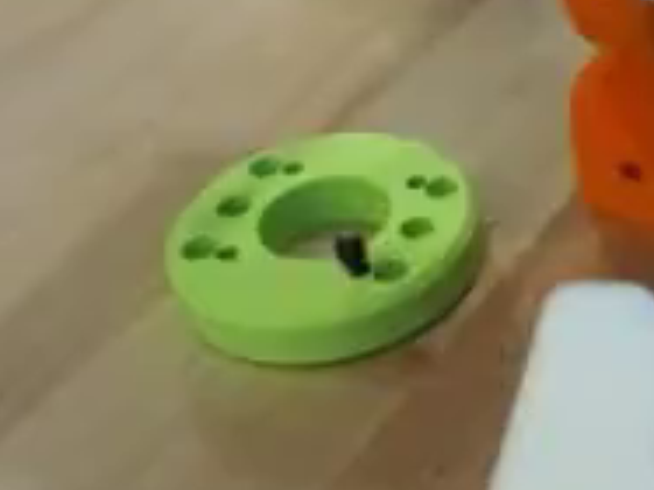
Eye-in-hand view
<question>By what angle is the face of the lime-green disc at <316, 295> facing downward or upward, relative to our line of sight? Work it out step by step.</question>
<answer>Normal (right, down, forward): (-0.21, -0.74, -0.64)
Result: up by 47°</answer>
